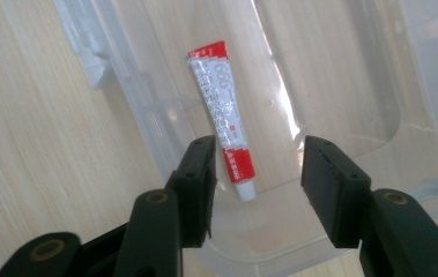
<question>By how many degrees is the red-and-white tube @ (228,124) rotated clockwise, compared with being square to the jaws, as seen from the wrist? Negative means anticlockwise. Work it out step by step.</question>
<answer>Ends: upper (204,46); lower (250,200)
Axis, lower to upper (right, down, forward): x=-0.29, y=-0.96, z=-0.03
Fingers: x=0.06, y=-0.29, z=0.95
Result: -18</answer>
